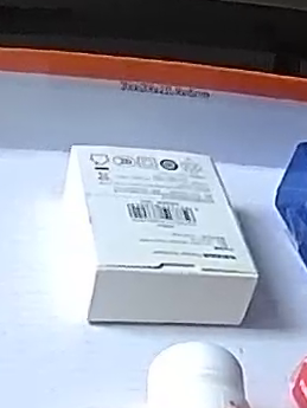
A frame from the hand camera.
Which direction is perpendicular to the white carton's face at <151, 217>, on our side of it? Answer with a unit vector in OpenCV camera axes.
x=0.20, y=-0.80, z=-0.56

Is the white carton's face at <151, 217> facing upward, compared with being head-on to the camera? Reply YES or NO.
YES

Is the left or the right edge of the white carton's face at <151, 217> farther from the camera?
The right edge.

